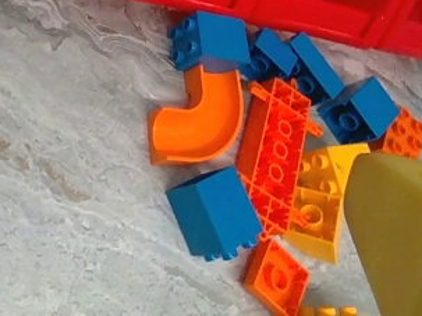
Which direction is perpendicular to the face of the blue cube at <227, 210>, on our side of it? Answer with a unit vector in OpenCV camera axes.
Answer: x=0.55, y=-0.19, z=-0.81
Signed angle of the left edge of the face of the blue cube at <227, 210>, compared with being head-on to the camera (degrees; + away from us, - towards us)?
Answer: -35
